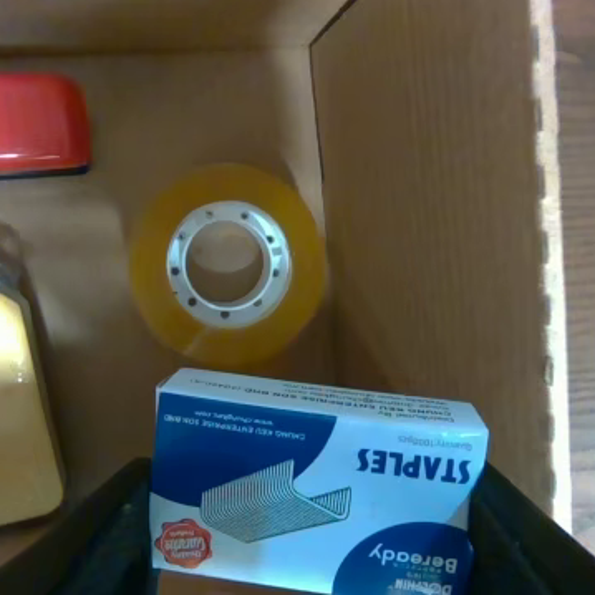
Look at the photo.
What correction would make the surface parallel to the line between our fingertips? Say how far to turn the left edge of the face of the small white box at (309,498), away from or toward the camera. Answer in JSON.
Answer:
{"turn": "toward", "degrees": 3}
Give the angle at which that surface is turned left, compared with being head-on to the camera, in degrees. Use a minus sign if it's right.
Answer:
2
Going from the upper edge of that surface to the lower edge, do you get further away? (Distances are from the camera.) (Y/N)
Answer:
Y
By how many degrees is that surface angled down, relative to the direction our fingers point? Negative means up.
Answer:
-20
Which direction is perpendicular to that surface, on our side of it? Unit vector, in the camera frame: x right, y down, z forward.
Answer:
[-0.05, 0.11, -0.99]
